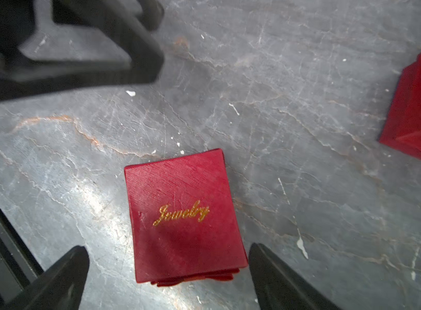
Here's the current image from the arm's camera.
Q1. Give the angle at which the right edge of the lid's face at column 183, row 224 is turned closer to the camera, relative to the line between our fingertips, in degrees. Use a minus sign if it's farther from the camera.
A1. 6

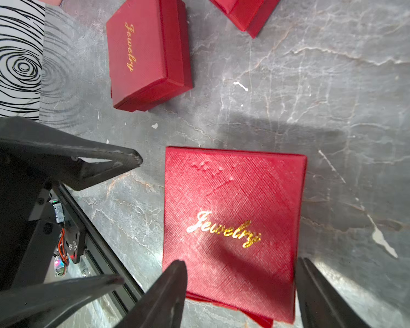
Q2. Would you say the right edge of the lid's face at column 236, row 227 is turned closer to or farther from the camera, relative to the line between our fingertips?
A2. Closer to the camera.

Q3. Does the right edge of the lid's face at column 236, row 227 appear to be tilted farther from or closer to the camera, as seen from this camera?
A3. Closer to the camera.

